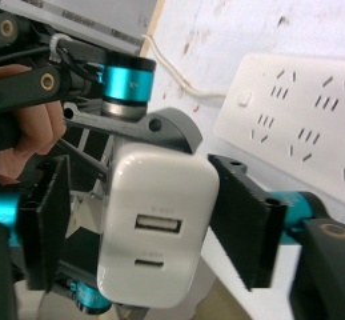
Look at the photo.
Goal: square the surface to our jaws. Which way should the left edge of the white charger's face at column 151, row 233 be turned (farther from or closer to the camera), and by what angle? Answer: turn it closer to the camera by 5°
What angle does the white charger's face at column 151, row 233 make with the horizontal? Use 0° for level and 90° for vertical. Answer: 68°
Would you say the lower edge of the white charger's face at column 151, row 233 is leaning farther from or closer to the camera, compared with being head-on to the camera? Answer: farther from the camera
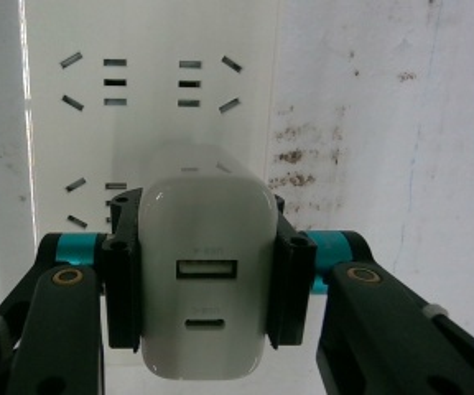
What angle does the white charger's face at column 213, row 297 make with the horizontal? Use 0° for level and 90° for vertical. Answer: 3°
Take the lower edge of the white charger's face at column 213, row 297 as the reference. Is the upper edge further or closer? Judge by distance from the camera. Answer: closer
